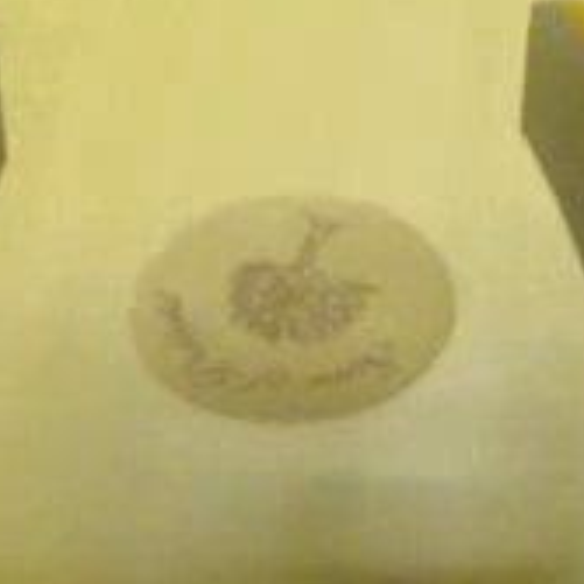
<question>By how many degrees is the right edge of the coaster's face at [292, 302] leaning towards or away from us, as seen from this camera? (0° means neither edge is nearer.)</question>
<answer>towards by 10 degrees</answer>
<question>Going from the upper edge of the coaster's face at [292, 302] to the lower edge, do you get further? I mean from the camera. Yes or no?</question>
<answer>no</answer>
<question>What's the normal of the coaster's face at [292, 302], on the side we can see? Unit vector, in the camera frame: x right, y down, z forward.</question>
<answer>x=-0.17, y=-0.24, z=-0.96</answer>
